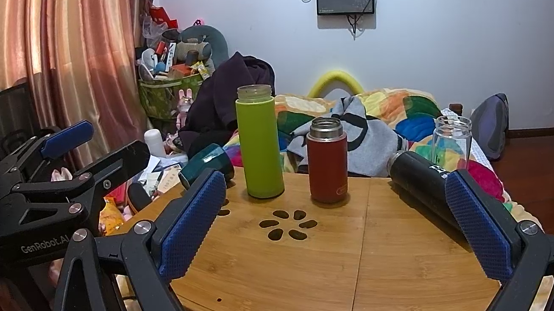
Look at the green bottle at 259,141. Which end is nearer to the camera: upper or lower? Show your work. Ends: lower 268,198; upper 252,85
Axis, upper to lower (right, down, forward): [0.12, 0.92, 0.38]
Result: Upper.
